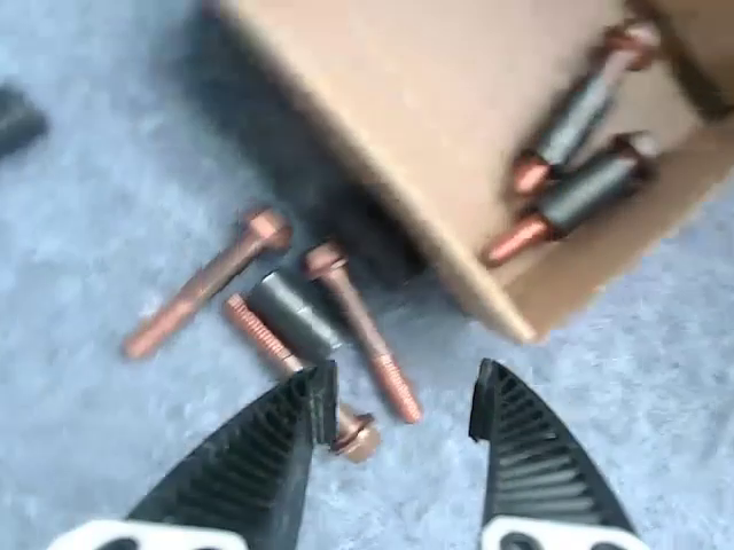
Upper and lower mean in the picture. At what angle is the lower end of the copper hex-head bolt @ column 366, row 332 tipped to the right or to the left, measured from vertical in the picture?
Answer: 29° right
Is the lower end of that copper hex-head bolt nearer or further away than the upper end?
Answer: further away
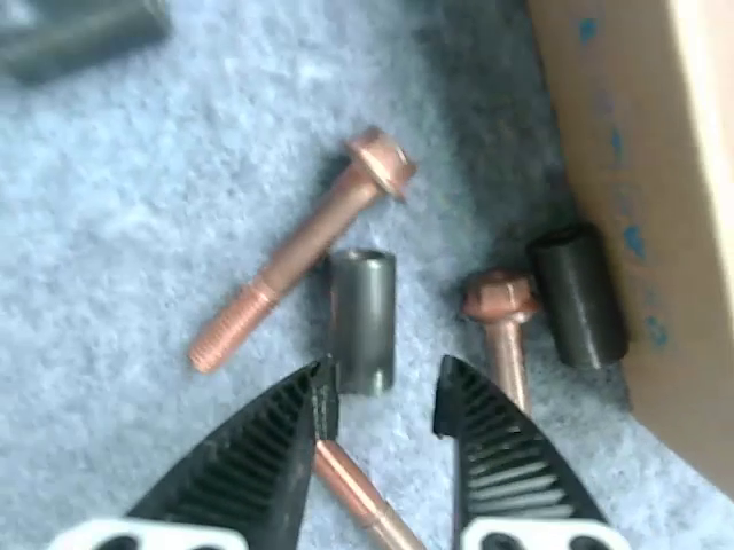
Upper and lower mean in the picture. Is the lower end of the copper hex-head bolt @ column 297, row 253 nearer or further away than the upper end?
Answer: further away
